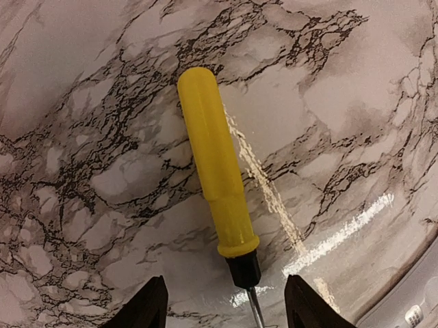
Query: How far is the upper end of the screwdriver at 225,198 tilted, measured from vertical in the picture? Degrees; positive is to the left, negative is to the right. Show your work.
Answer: Ends: upper 190,68; lower 262,327
Result: 16
